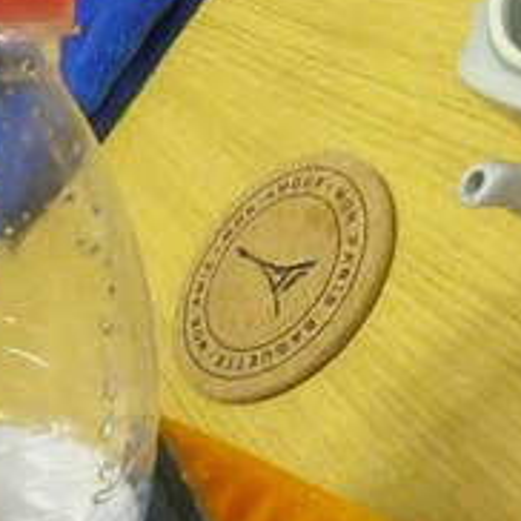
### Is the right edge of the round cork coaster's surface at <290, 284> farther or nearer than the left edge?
Nearer.

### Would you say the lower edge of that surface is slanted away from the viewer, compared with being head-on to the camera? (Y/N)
N

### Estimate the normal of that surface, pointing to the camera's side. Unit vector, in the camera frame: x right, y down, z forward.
(-0.67, -0.42, -0.61)

